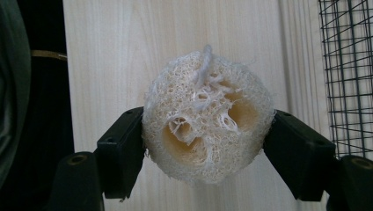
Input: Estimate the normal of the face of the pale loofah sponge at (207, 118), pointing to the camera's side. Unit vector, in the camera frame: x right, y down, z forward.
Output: (0.12, 0.12, -0.99)
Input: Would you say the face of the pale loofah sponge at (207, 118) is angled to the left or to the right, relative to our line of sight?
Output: To the right.
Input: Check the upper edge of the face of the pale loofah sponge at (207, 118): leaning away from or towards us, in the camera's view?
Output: Towards us.
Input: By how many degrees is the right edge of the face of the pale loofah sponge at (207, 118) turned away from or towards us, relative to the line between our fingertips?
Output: 6 degrees away from us.
